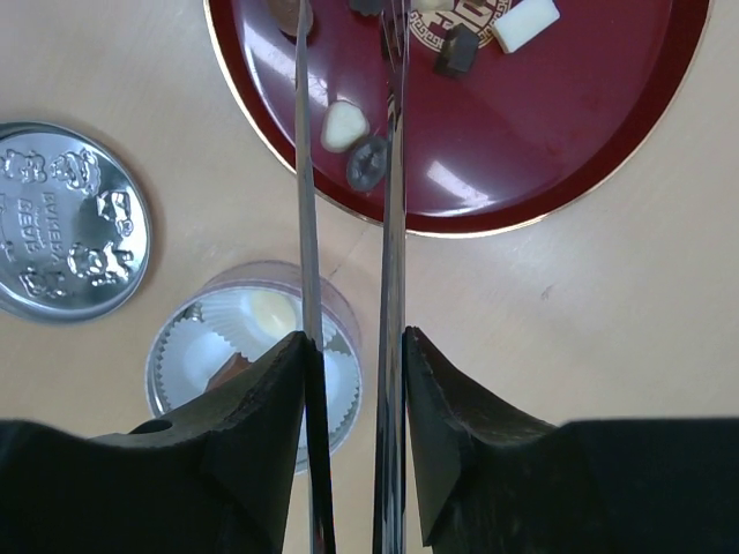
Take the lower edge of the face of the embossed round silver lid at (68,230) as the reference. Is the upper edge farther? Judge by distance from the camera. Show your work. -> Normal (right, down, forward): (0.04, 0.26, -0.97)
Result: no
